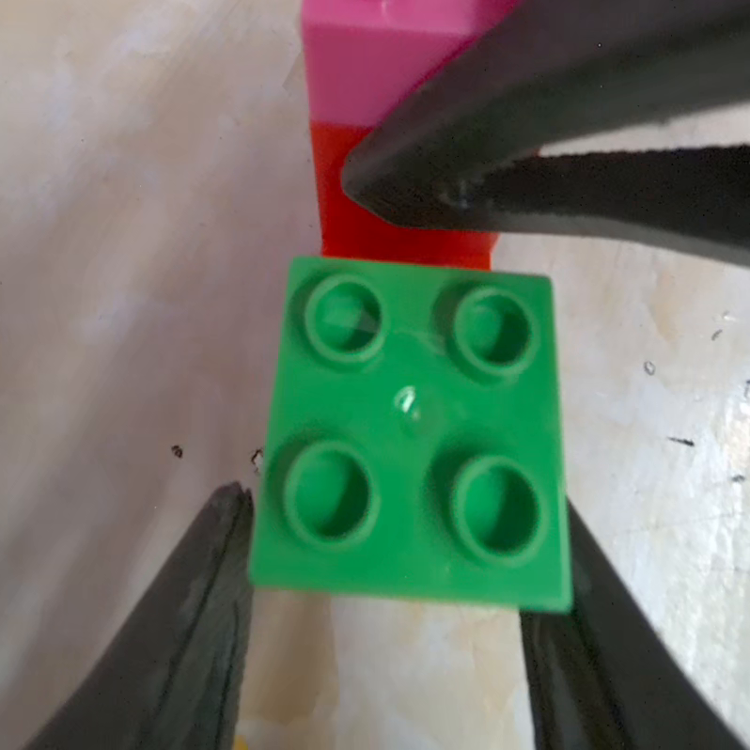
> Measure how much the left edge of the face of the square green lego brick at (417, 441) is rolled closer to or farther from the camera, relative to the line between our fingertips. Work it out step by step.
Normal (right, down, forward): [0.02, -0.14, -0.99]
Line between the fingertips: [1.00, 0.00, 0.00]
Result: closer by 1°
